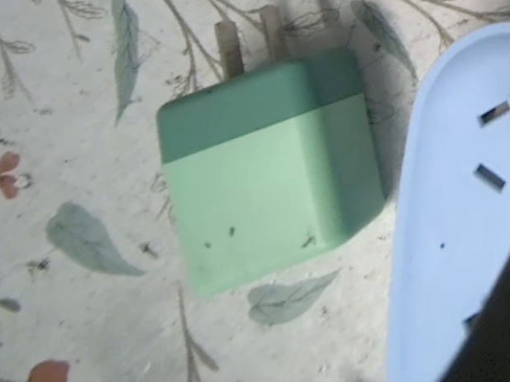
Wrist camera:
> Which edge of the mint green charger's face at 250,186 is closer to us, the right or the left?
The right edge
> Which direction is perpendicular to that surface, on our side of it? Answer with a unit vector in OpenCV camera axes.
x=-0.55, y=0.25, z=-0.80
